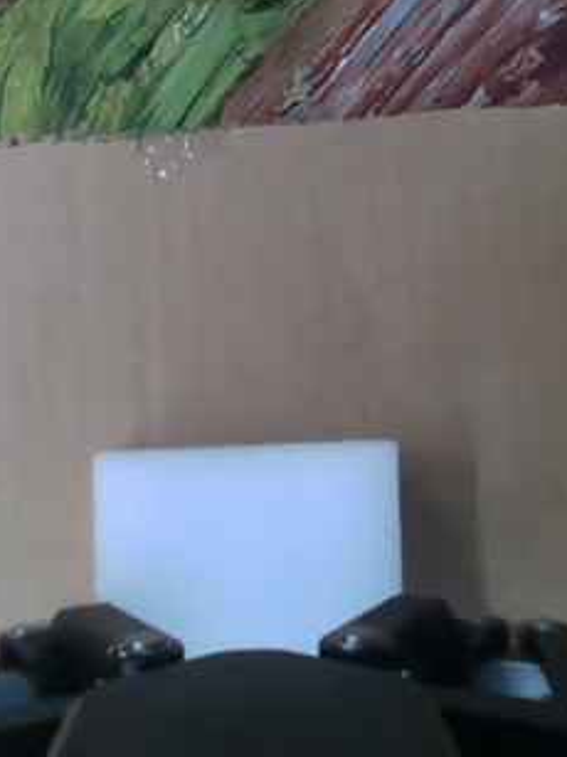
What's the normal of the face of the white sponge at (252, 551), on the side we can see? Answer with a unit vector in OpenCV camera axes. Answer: (-0.02, -0.19, -0.98)
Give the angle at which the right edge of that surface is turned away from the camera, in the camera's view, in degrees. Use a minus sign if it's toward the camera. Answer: -3
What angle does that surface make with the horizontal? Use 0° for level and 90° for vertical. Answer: 7 deg
